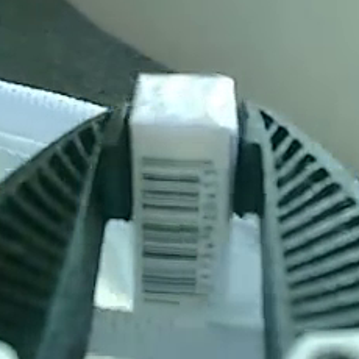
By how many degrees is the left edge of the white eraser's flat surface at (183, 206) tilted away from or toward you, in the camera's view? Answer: Away by 6 degrees
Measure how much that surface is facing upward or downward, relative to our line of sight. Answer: Down by 33 degrees
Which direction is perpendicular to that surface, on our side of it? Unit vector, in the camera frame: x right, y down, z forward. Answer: (-0.09, 0.52, -0.85)
